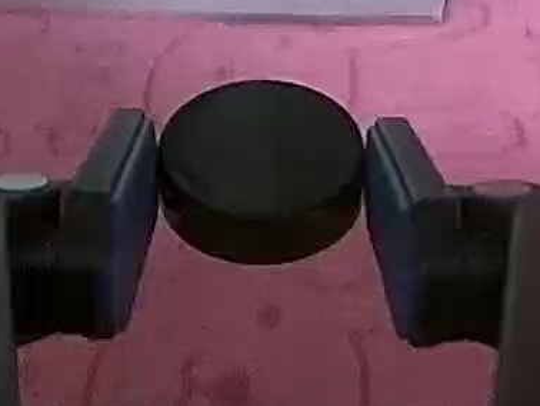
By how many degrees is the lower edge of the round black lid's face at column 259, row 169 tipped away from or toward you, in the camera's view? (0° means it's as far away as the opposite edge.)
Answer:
toward by 51°
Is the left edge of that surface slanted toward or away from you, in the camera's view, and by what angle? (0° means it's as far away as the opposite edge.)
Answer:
away by 3°
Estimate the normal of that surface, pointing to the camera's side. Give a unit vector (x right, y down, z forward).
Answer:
(-0.02, -0.75, -0.66)
